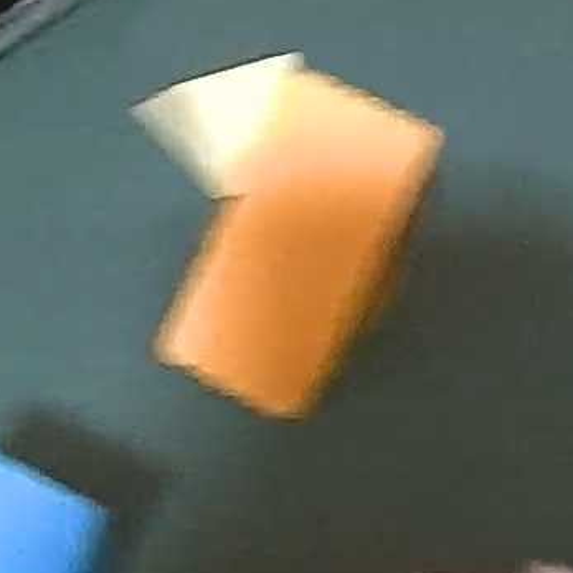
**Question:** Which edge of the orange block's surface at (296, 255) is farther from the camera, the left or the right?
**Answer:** left

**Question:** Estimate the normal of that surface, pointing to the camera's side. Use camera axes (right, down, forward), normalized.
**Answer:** [-0.23, -0.04, -0.97]

